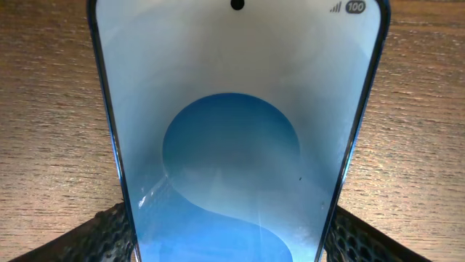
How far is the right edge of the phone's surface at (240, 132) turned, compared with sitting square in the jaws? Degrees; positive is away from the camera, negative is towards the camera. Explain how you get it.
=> Normal (right, down, forward): (0.01, 0.38, -0.93)
Line between the fingertips: (1.00, 0.01, 0.00)
Result: 1
